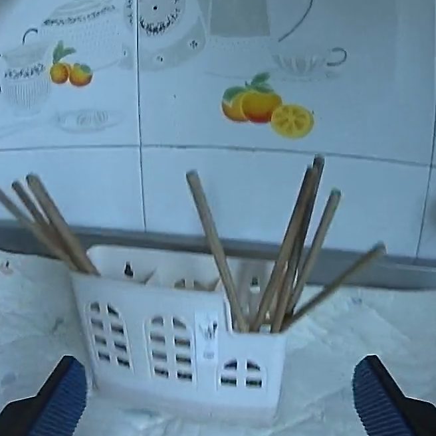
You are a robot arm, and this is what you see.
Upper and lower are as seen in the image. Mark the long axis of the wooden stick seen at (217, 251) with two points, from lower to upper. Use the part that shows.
(245, 332) and (190, 171)

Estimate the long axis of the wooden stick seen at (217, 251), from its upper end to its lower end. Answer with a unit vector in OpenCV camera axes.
(0.26, 0.82, 0.51)

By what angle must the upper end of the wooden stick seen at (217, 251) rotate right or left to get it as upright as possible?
Turn it 15° right.

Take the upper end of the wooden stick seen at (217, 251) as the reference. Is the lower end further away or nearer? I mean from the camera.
Further away.

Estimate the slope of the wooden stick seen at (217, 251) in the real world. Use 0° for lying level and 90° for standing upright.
71°.

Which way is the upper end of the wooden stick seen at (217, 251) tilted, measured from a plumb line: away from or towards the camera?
Towards.

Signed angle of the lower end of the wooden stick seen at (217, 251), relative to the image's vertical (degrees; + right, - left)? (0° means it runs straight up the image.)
19

